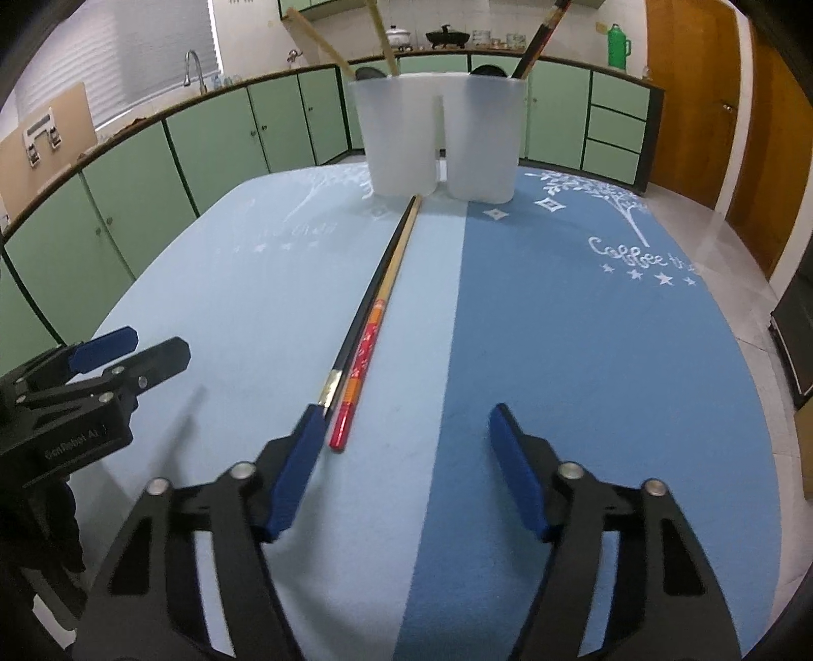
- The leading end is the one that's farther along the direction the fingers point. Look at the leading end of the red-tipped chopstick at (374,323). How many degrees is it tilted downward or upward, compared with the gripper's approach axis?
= 35 degrees upward
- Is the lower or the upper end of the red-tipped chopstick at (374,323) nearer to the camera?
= the lower end
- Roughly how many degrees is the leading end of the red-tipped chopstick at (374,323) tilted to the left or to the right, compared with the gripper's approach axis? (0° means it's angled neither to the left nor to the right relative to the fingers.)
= 13 degrees to the right
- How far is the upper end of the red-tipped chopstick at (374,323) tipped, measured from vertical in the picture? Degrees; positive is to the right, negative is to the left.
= 19
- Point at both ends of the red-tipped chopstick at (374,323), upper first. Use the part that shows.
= (419,196) and (333,450)
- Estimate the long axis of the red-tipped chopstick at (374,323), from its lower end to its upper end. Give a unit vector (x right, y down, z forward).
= x=0.18, y=-0.75, z=0.64
